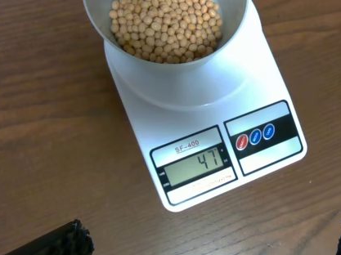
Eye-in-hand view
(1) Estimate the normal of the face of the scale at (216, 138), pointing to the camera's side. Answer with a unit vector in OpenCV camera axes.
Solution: [0.01, -0.07, -1.00]
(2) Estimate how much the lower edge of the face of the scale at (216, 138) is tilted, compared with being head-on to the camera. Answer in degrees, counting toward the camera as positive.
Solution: 2
